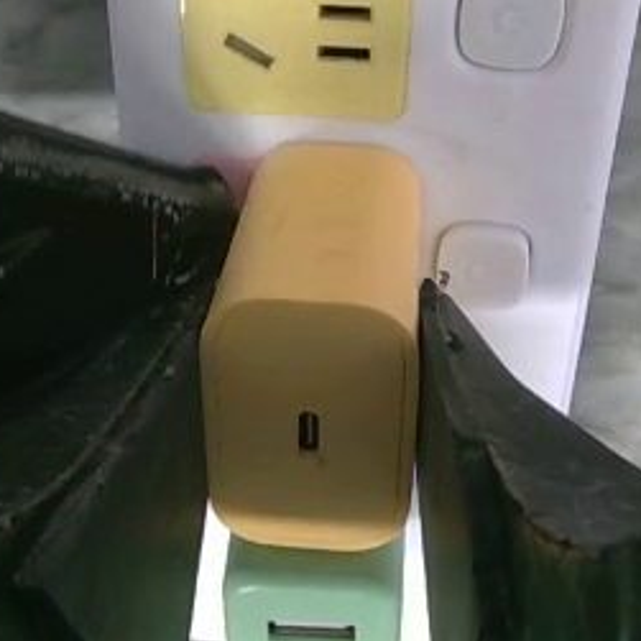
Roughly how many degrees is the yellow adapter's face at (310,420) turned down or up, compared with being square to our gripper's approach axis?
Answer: Up by 25 degrees.
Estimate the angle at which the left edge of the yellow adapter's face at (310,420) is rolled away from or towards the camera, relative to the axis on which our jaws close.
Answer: Away by 3 degrees.
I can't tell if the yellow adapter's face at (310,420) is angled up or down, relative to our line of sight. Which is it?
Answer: Down.
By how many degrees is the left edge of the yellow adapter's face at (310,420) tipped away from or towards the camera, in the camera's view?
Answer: Away by 6 degrees.
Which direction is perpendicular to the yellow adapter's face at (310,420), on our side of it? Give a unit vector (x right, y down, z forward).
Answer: (-0.08, 0.54, -0.84)
